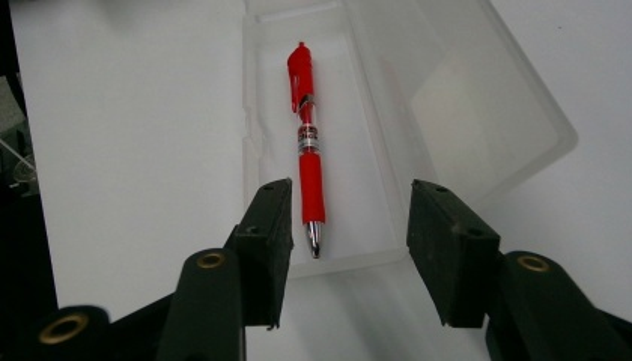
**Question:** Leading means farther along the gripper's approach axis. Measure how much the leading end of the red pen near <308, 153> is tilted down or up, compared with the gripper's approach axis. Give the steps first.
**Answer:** Ends: upper <297, 43>; lower <318, 257>
Axis, lower to upper (right, down, forward): (-0.09, -0.87, 0.49)
Fingers: (0.00, -0.31, 0.95)
Result: 43° up

